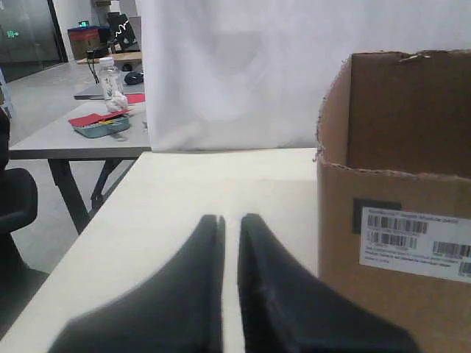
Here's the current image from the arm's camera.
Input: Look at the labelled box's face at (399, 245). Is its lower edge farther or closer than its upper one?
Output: farther
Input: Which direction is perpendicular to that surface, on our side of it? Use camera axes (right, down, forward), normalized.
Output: [-0.33, 0.53, -0.79]
